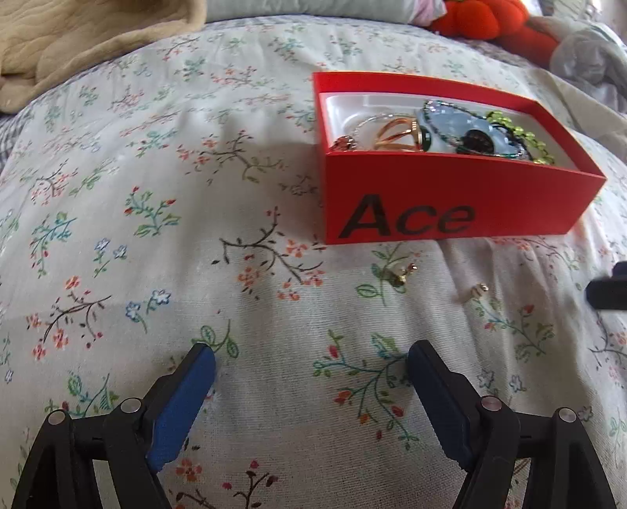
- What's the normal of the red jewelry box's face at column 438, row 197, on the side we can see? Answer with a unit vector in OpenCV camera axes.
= (0.05, 0.82, -0.57)
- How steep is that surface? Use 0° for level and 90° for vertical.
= 90 degrees
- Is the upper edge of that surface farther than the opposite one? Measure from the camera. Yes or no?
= no
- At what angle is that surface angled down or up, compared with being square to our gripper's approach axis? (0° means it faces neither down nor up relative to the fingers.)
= down by 41 degrees
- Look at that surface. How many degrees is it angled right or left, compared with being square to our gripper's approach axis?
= right by 4 degrees
